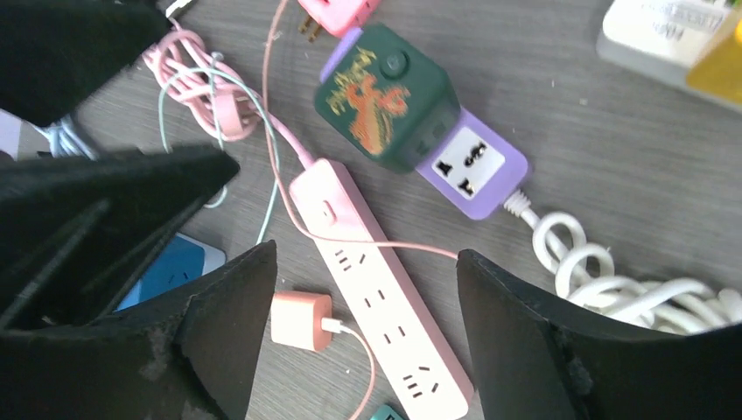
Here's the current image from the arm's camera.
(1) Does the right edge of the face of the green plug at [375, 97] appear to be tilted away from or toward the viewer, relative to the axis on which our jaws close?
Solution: Toward.
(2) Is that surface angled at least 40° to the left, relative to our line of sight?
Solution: No.
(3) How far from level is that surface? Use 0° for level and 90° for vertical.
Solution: 8°.
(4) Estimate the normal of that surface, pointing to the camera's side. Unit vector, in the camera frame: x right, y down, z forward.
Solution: [-0.33, -0.04, -0.94]
